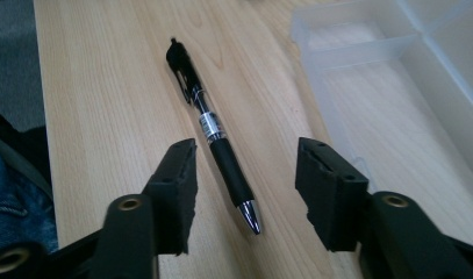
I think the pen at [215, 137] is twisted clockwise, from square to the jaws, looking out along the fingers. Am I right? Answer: No
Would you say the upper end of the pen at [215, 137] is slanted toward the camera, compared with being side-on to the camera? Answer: No
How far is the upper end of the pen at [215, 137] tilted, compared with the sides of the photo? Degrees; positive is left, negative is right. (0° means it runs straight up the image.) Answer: 24
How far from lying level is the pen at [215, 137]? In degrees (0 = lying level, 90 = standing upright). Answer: 0 degrees
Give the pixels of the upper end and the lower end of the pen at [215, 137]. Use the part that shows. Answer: [172, 39] and [259, 234]
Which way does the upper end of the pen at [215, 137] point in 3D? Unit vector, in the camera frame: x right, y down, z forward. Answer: x=-0.40, y=-0.82, z=0.42
